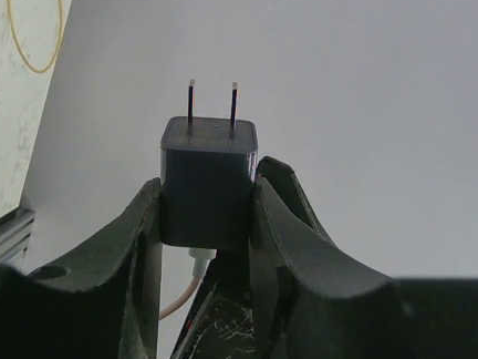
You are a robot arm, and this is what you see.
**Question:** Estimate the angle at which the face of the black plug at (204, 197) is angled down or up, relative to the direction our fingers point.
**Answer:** Up by 30 degrees

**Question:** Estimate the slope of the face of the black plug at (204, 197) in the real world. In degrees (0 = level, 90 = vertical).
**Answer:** 82 degrees

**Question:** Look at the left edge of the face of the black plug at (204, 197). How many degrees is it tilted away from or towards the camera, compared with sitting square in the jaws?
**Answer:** 0 degrees

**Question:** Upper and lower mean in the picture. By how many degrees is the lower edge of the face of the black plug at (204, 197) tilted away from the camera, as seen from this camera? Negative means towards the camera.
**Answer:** 29

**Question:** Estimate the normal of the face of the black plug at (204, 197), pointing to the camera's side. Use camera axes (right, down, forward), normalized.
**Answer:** [0.06, 0.44, -0.89]

